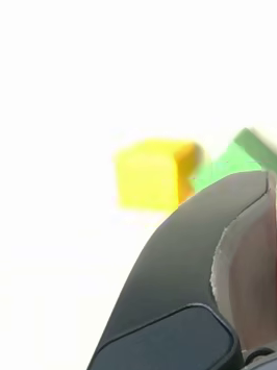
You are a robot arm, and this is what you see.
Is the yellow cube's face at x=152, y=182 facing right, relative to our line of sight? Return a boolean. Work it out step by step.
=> Normal (right, down, forward): (-0.42, 0.35, -0.84)
Result: false
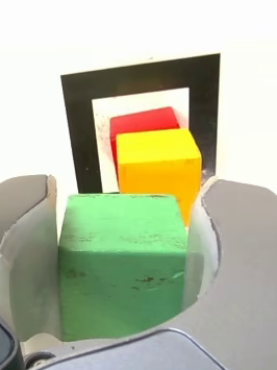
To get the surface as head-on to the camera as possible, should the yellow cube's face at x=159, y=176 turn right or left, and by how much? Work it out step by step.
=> Normal (right, down, forward): (0.06, 0.47, -0.88)
Result: turn it 7 deg left
